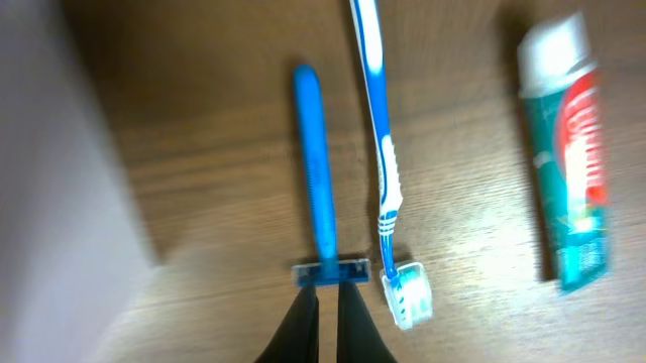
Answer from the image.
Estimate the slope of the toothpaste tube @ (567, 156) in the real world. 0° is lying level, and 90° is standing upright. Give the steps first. Ends: lower (587, 294); upper (547, 22)
Axis, upper to lower (right, down, forward): (0.38, 0.86, 0.34)
Up: (-0.01, 0.33, -0.94)
Result: 3 deg
